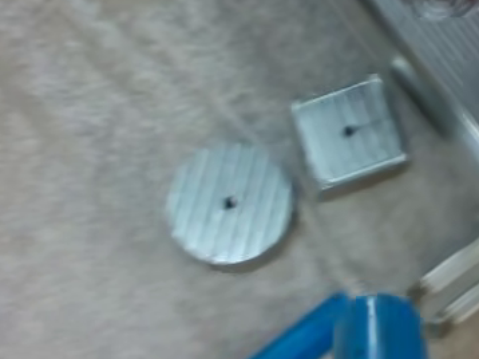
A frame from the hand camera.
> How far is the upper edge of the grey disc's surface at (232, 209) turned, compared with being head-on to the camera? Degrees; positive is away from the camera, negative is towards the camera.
12
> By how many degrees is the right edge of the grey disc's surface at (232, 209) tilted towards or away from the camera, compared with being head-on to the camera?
5° towards the camera
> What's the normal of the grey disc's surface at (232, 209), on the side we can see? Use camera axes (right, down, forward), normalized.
[-0.08, -0.24, -0.97]
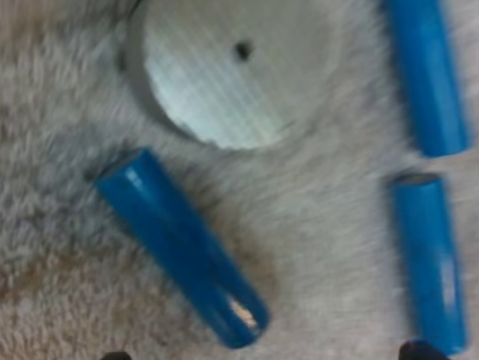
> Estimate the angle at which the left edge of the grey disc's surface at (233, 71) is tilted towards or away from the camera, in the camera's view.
21° towards the camera
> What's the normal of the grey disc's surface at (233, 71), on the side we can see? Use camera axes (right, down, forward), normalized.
[0.36, 0.06, -0.93]
